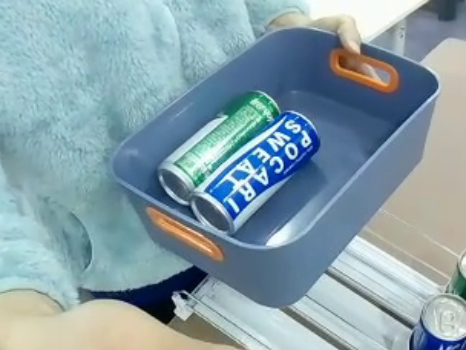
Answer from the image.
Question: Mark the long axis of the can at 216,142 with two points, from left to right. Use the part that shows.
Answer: 162,188 and 271,97

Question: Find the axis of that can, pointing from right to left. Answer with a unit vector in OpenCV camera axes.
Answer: [-0.65, 0.60, -0.47]

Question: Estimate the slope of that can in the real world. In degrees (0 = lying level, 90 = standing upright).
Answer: 3°

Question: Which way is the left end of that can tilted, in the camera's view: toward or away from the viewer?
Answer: toward the viewer

